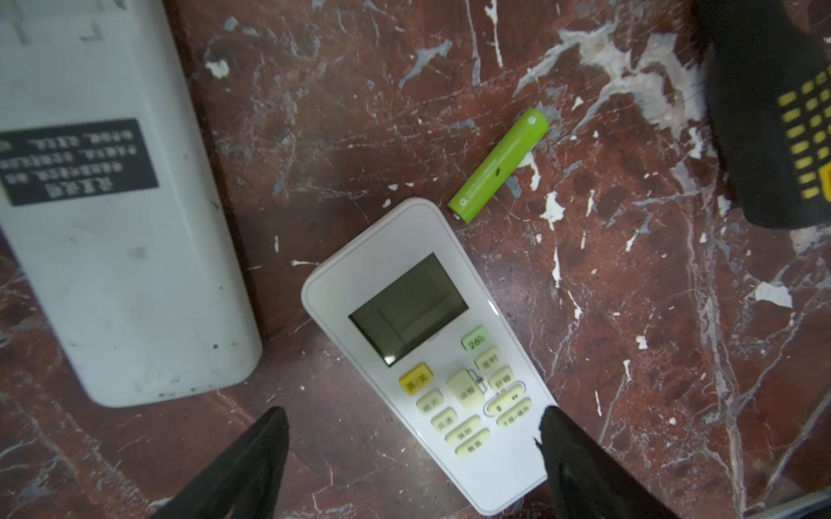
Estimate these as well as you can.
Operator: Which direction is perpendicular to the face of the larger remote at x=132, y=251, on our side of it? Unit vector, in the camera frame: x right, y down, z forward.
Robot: (0.15, 0.26, -0.95)
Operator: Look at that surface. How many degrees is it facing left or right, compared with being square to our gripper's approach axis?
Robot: 8° right
